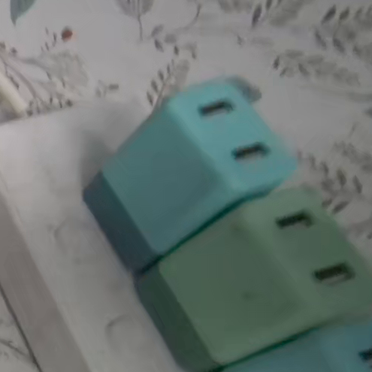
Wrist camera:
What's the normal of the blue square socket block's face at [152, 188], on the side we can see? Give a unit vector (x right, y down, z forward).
(-0.61, 0.20, -0.77)
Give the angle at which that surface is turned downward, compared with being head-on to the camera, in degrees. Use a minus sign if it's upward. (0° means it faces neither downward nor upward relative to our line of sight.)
15
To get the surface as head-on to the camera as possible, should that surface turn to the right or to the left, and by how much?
turn it to the right by 41 degrees
